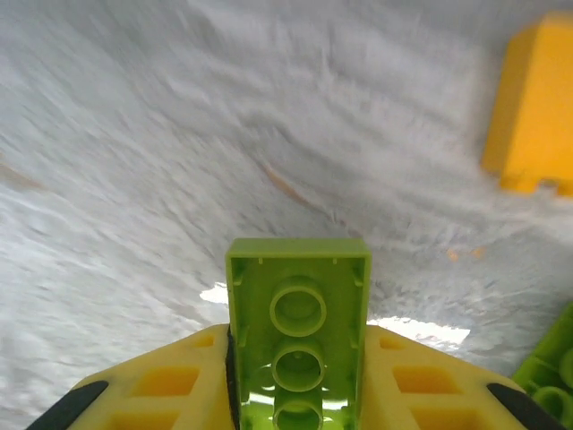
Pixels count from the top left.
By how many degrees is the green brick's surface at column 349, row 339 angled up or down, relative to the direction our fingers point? 15° up
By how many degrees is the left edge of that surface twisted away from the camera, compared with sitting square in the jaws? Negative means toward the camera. 2
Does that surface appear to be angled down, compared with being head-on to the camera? Yep
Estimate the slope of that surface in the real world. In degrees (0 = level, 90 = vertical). 3°
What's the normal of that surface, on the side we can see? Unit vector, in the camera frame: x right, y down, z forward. x=-0.05, y=0.19, z=-0.98
